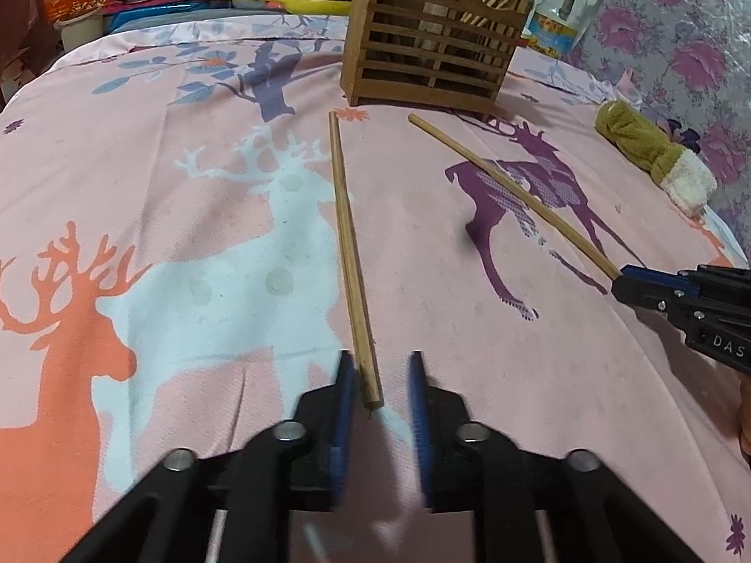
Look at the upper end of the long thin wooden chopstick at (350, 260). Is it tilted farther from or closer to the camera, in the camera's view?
farther from the camera

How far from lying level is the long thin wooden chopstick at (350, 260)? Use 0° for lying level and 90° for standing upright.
0°

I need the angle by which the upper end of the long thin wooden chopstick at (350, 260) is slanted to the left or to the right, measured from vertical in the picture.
to the left by 8°

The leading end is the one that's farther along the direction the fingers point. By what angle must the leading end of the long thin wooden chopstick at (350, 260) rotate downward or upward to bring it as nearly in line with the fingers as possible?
turn it downward by 37°

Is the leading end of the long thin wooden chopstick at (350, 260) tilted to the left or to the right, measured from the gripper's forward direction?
to the left

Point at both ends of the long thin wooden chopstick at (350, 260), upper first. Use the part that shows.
(331, 111) and (373, 410)

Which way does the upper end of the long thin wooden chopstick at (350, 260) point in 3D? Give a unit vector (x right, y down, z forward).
(-0.15, -0.79, 0.59)

